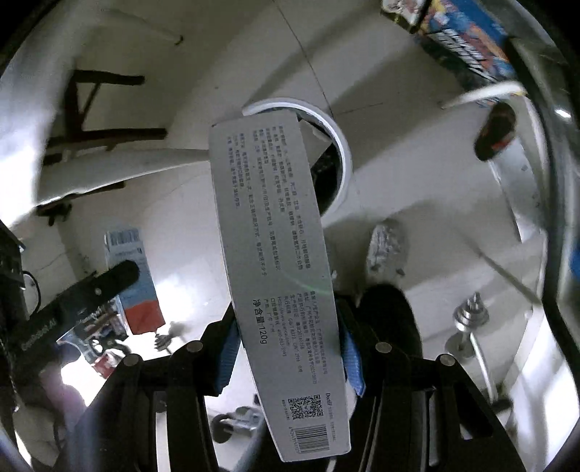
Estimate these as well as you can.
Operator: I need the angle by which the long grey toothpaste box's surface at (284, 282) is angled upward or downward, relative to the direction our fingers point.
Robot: up by 15 degrees
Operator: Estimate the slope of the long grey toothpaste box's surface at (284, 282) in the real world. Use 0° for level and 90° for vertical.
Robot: 28 degrees
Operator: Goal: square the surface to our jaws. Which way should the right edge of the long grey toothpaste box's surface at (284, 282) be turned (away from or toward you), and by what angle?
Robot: turn it toward me by 1 degree
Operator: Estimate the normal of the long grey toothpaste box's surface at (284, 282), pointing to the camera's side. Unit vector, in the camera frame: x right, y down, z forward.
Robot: x=0.03, y=-0.06, z=-1.00
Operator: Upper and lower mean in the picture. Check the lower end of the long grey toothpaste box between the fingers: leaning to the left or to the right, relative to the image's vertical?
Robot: right
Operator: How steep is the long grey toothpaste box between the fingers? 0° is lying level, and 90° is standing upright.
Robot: 17 degrees
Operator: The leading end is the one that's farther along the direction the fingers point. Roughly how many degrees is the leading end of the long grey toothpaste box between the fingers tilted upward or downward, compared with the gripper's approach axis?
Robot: up by 75 degrees
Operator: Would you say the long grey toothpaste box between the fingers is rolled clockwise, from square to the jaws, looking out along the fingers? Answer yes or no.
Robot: no
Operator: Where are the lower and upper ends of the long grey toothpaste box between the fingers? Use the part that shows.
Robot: (316, 460) and (252, 114)
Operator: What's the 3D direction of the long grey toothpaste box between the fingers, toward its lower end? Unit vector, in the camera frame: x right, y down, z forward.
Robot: x=0.17, y=0.98, z=-0.05
